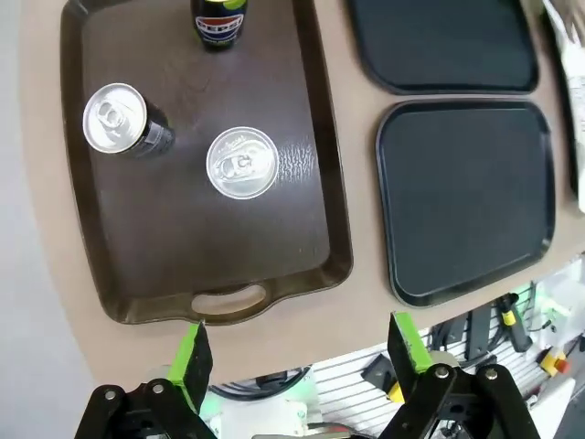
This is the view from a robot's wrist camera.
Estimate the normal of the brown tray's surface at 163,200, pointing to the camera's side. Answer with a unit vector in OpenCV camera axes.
x=0.17, y=0.16, z=-0.97
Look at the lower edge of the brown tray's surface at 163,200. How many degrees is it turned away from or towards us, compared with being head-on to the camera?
away by 6°
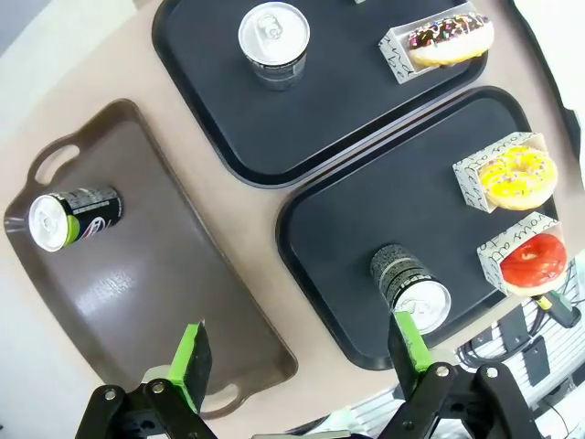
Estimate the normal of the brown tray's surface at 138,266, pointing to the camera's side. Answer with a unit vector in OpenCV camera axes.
x=-0.01, y=0.22, z=-0.98
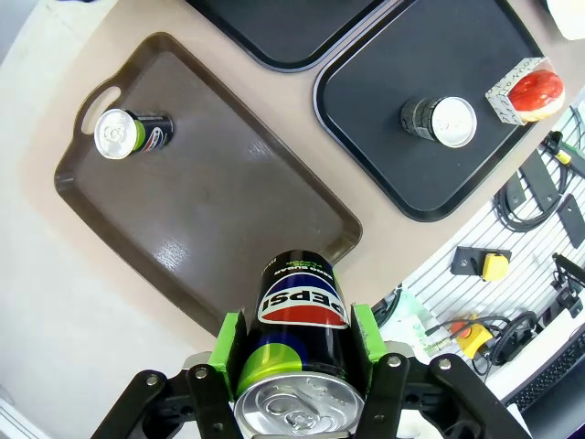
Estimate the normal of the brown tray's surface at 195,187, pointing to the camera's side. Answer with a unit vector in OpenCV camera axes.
x=0.00, y=0.34, z=-0.94
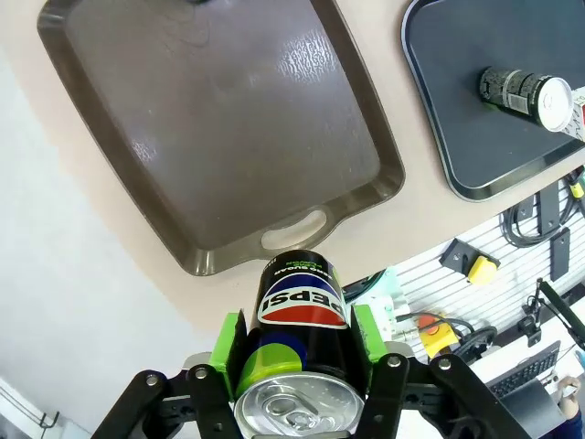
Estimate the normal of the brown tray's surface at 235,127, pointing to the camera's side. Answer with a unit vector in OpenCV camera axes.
x=0.03, y=0.47, z=-0.88
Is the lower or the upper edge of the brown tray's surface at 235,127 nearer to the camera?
upper
